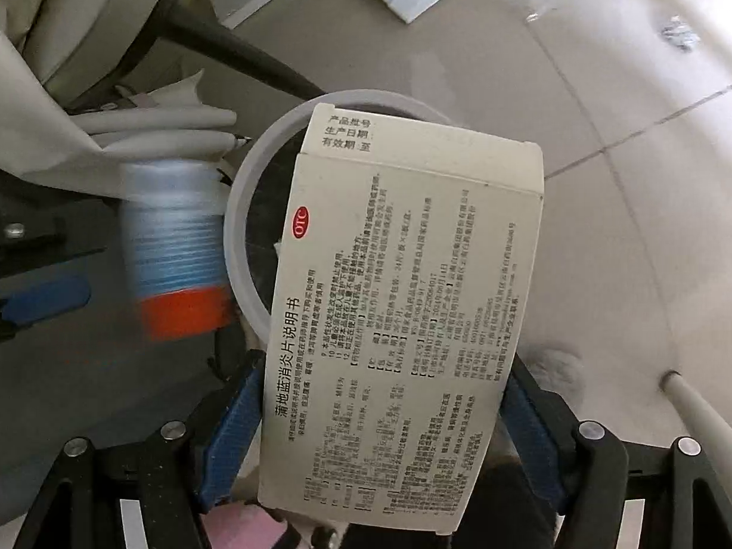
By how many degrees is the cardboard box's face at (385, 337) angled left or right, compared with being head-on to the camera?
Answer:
0°
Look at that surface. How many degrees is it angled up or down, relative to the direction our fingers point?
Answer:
Up by 12°
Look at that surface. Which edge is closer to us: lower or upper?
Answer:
The upper edge
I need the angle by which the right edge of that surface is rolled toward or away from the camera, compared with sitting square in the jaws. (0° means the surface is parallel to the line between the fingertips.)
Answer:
Toward the camera by 2°
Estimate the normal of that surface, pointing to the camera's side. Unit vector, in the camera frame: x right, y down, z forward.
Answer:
(-0.06, 0.09, -0.99)
